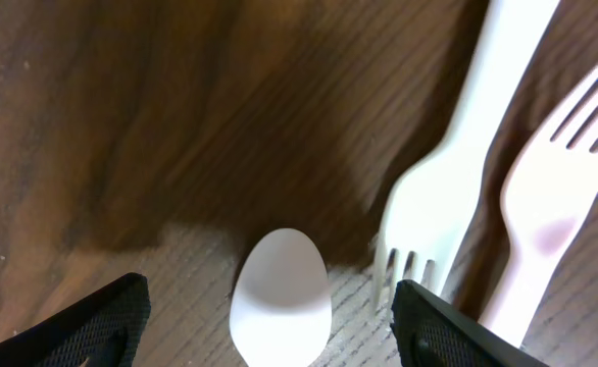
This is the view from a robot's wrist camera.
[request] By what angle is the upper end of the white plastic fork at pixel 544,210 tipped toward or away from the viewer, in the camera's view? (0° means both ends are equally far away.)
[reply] Toward by 9°.
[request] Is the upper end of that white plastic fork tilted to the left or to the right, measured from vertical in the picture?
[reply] Right.
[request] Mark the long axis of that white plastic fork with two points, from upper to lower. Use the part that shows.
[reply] 585,67 and 507,342
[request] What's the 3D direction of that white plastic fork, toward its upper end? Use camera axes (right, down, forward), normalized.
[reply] x=0.12, y=-0.97, z=-0.19
